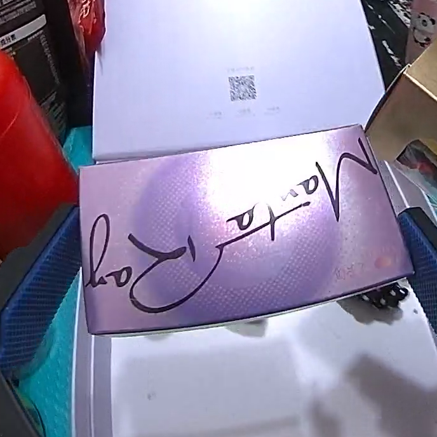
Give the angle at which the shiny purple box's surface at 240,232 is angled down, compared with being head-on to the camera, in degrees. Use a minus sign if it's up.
-14
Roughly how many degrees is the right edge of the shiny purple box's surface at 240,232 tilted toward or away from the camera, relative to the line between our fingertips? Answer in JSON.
{"direction": "none", "degrees": 0}
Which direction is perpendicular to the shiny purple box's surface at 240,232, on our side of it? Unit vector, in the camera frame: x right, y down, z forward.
[-0.03, -0.28, -0.96]
